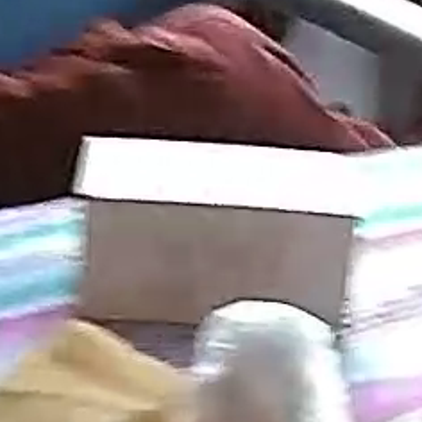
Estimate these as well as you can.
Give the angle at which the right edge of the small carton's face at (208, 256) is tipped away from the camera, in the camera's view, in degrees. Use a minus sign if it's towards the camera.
1
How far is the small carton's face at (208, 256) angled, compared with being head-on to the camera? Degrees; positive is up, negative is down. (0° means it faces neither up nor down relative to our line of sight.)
-23
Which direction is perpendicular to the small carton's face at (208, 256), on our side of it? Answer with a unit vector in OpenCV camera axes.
[0.02, 0.35, -0.94]
